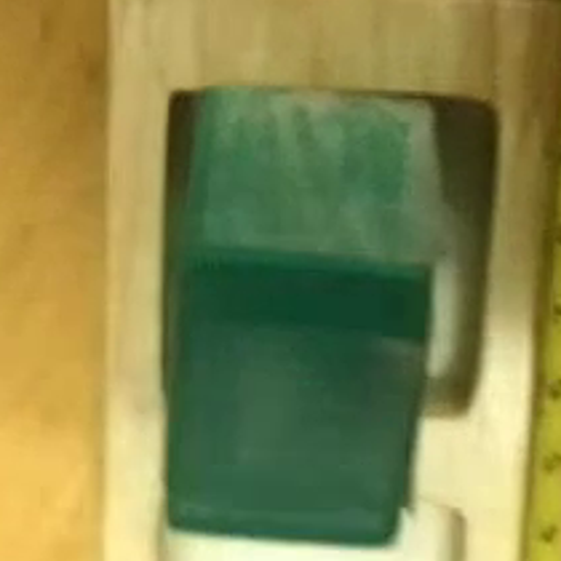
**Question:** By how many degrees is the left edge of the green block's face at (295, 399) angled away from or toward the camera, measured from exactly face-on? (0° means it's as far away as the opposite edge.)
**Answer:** away from the camera by 4°

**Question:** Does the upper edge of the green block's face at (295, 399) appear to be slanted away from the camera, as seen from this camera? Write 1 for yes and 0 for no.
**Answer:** 0

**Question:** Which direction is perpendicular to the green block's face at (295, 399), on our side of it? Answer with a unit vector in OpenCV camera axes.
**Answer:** (-0.06, 0.33, -0.94)

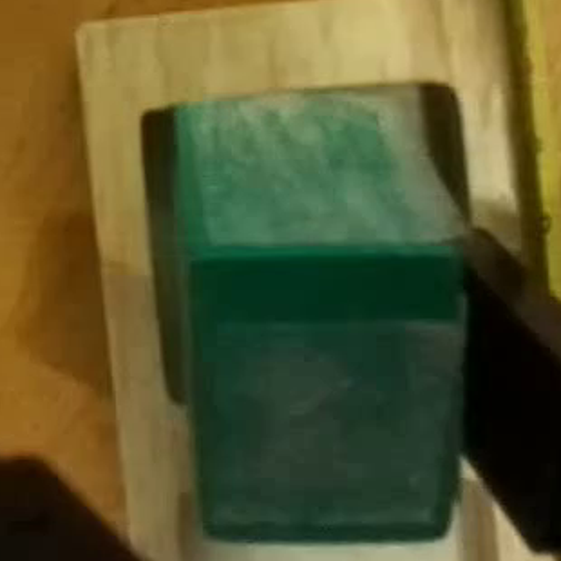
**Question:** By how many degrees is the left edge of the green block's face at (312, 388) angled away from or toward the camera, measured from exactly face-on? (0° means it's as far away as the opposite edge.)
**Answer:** toward the camera by 10°

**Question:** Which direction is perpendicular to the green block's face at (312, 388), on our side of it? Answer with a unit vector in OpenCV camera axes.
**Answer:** (0.14, 0.36, -0.92)

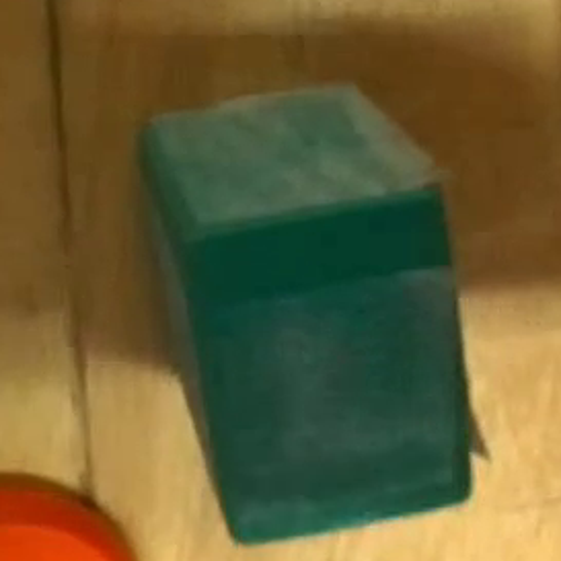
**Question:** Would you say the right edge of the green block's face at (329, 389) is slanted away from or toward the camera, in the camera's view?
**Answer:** away from the camera

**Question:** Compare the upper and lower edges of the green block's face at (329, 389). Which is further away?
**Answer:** the lower edge

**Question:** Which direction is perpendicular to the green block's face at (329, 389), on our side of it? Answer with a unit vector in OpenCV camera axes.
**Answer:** (0.17, 0.37, -0.91)

